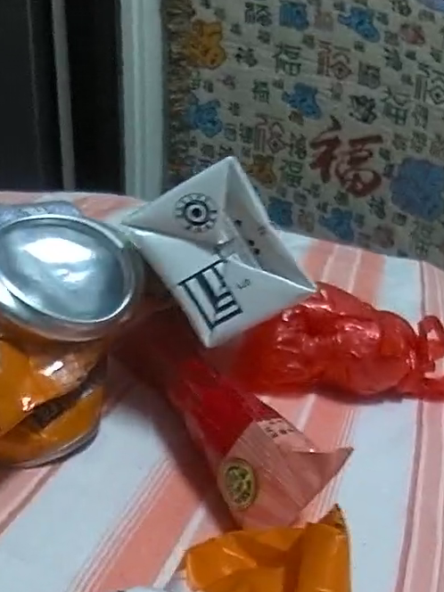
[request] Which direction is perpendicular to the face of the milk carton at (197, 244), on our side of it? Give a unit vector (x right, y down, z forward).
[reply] [0.01, 0.04, -1.00]
